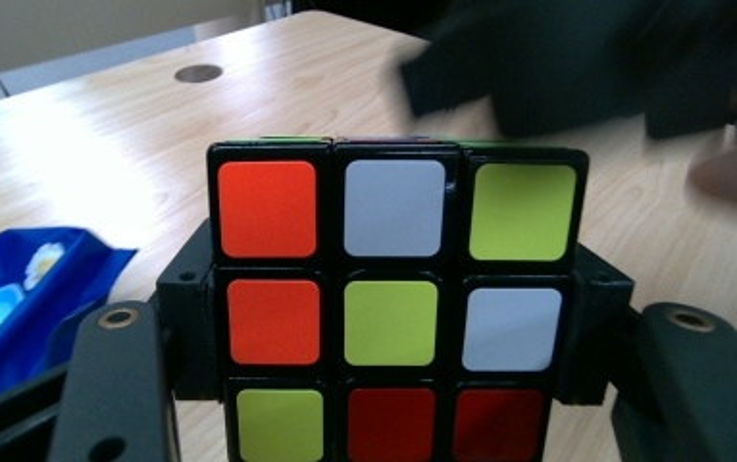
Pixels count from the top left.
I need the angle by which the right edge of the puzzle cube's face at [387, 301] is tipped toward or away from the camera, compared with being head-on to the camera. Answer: 6° away
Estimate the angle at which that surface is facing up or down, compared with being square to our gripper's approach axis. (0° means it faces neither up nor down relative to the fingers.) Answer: 8° up
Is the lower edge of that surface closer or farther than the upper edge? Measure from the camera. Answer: Farther
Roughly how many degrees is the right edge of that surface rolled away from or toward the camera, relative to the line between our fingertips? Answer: 2° toward
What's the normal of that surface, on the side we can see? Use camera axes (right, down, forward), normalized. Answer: [0.06, 0.17, -0.98]
